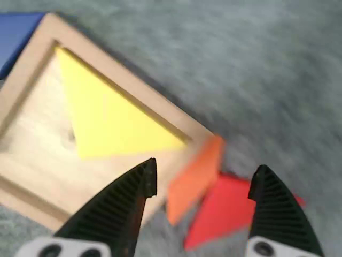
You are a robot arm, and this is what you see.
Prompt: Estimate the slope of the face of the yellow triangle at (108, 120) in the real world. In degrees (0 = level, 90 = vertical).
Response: 0°

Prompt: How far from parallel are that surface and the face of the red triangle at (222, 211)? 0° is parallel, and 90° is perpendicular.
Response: 2°

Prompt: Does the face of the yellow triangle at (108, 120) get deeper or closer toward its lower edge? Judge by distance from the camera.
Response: deeper

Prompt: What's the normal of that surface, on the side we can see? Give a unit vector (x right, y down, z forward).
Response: x=0.05, y=0.33, z=-0.94

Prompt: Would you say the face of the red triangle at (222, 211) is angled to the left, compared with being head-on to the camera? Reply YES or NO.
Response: NO

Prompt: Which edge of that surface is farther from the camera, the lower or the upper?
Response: lower

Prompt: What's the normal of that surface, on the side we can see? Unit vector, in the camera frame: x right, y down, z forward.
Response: x=0.08, y=0.30, z=-0.95

